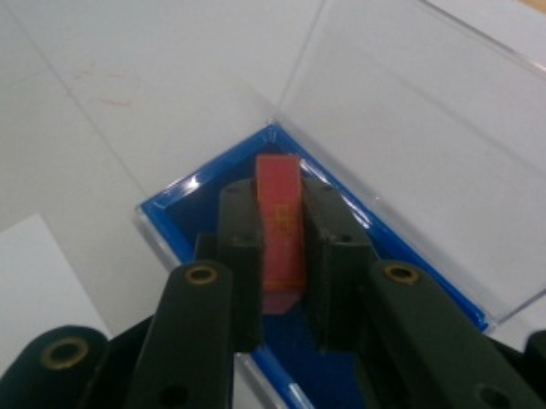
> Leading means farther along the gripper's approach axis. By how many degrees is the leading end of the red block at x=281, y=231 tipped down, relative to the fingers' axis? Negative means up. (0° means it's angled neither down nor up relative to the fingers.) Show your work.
Ends: upper x=276, y=153; lower x=286, y=313
Axis, lower to upper (right, down, forward): x=-0.05, y=-0.90, z=0.43
Fingers: x=-0.08, y=-0.34, z=0.94
Result: -44
